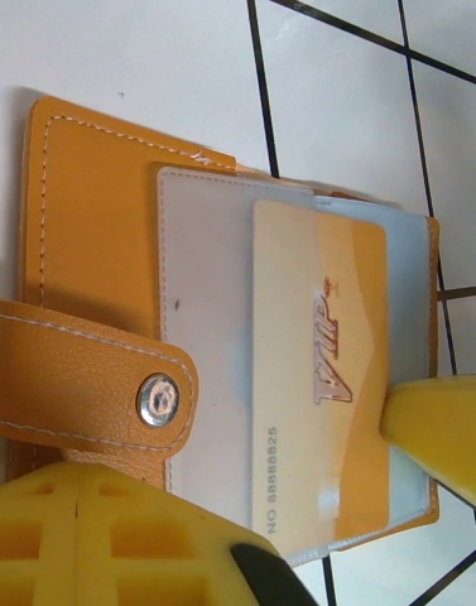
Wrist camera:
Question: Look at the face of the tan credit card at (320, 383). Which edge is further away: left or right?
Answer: Right

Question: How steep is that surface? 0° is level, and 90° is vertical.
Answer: 5 deg

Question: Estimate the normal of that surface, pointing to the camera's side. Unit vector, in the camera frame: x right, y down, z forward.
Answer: (0.75, -0.02, -0.67)

